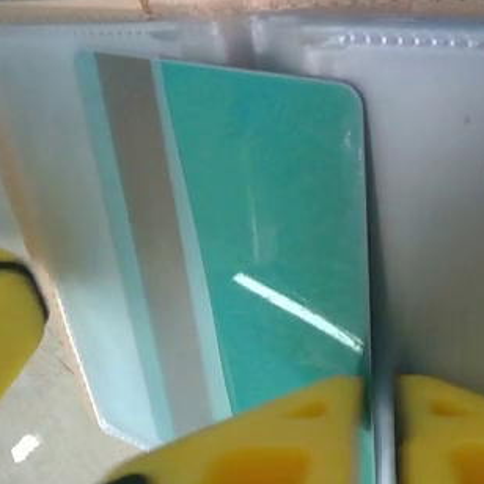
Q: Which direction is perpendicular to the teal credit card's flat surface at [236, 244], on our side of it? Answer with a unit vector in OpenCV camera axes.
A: (-0.67, 0.42, -0.62)
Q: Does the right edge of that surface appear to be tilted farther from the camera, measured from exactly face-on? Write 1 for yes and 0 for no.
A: 0
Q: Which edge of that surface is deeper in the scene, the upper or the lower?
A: the lower edge
